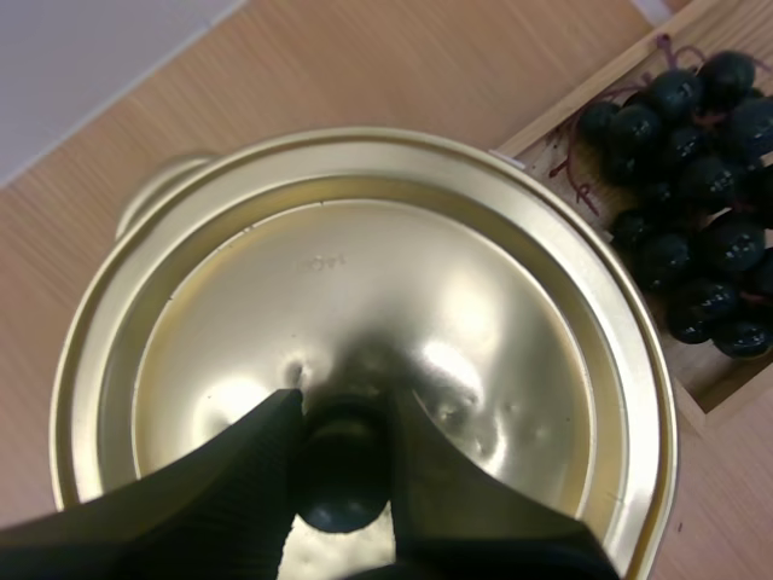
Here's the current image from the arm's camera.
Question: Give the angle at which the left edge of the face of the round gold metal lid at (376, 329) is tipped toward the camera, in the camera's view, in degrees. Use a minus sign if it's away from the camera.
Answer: -4

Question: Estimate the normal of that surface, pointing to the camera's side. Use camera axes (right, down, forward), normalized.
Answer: x=-0.04, y=0.02, z=-1.00

